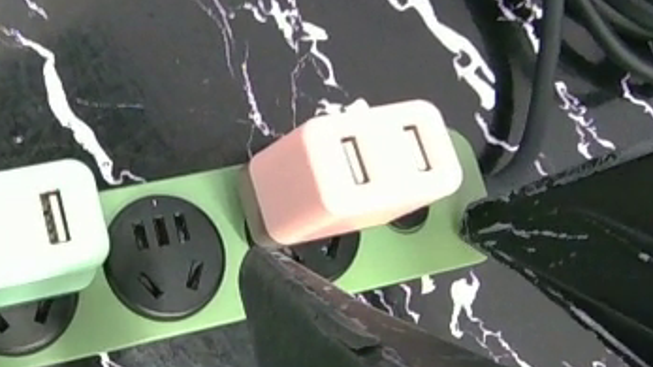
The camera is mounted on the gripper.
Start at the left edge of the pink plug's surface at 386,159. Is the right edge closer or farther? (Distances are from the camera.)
farther
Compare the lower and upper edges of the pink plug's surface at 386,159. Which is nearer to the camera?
lower
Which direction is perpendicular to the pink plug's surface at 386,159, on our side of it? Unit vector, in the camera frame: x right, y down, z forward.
x=0.47, y=-0.26, z=-0.84
